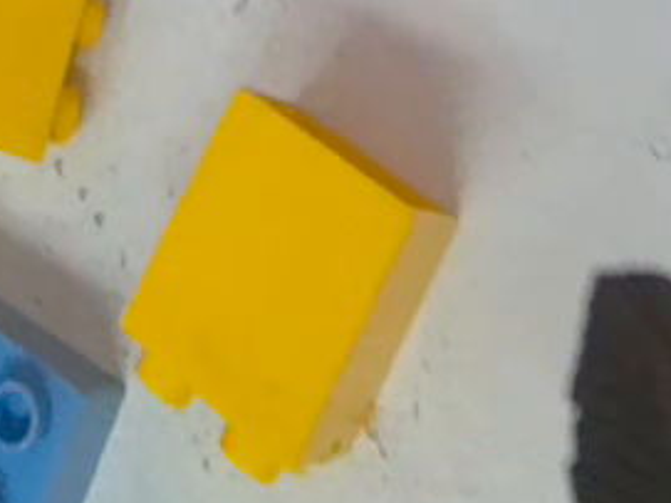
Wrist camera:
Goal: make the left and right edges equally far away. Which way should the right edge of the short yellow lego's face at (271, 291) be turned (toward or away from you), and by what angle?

Turn it 17 degrees away from me

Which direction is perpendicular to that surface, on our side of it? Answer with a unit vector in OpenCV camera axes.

(-0.27, -0.01, -0.96)

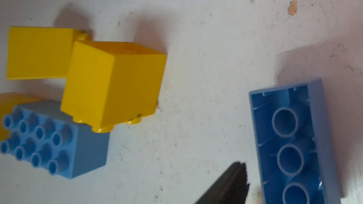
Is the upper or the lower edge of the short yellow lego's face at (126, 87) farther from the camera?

Lower

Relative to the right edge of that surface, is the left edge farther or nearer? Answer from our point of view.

Nearer

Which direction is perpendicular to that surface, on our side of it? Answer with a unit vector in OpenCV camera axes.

(0.69, 0.35, -0.64)

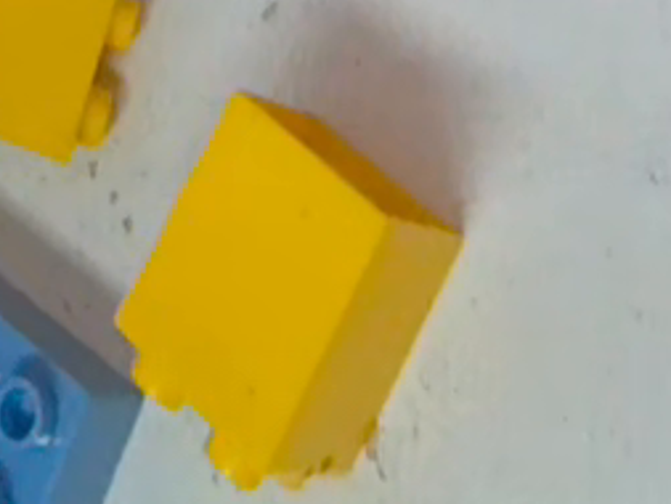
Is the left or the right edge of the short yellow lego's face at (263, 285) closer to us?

Right

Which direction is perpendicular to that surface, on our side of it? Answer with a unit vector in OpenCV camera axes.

(-0.43, -0.05, -0.90)

